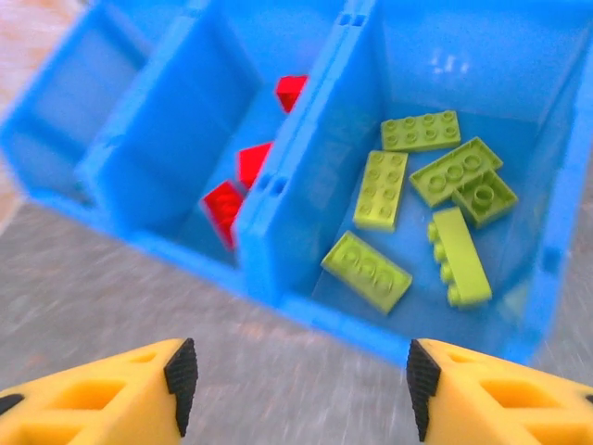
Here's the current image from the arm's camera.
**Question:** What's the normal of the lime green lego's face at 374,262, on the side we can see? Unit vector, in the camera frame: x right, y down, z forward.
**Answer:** [-0.27, -0.37, -0.89]

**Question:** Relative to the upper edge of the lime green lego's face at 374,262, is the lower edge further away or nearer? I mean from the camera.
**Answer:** Nearer

